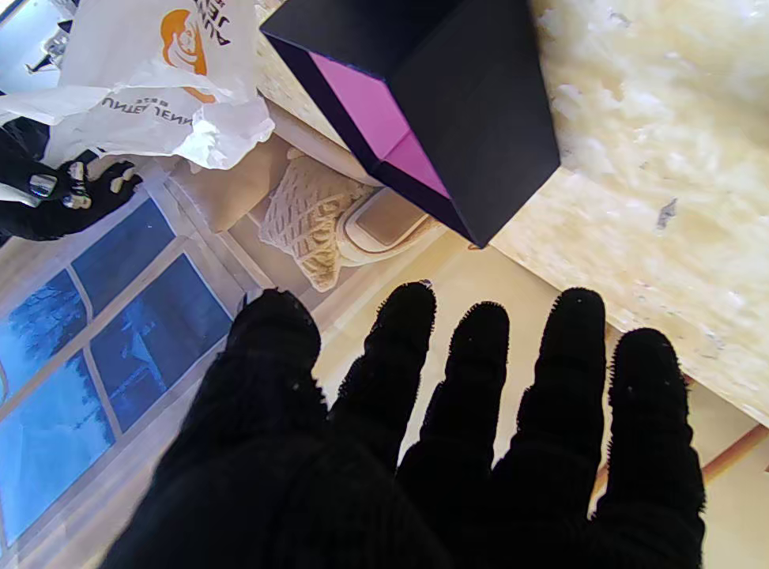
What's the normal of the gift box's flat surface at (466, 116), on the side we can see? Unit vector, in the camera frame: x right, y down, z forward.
[0.57, 0.50, -0.65]

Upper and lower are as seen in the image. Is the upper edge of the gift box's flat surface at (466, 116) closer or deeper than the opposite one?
Closer.

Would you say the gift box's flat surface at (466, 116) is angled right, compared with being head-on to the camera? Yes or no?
Yes.

